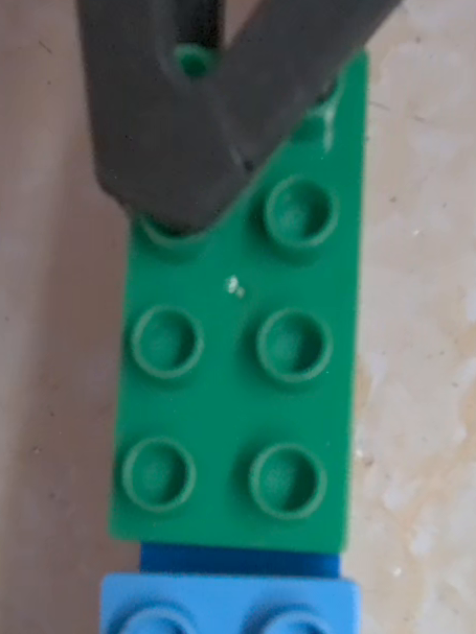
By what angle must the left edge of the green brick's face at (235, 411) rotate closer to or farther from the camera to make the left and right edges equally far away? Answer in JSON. {"turn": "closer", "degrees": 3}
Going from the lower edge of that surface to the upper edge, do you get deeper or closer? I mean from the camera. Deeper.
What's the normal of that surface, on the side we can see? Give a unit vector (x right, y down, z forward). (-0.06, -0.26, -0.96)
